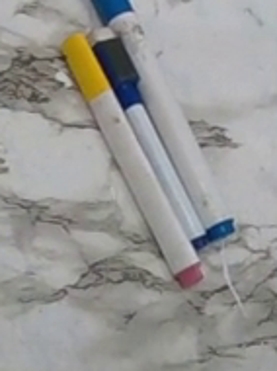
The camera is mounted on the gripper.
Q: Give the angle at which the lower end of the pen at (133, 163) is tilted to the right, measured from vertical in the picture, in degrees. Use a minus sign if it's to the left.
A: 27
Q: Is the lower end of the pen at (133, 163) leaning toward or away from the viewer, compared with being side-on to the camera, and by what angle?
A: Toward by 15 deg
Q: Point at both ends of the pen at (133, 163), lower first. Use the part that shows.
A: (194, 285) and (69, 37)
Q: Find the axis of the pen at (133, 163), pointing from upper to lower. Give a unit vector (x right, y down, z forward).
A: [0.44, 0.87, -0.22]
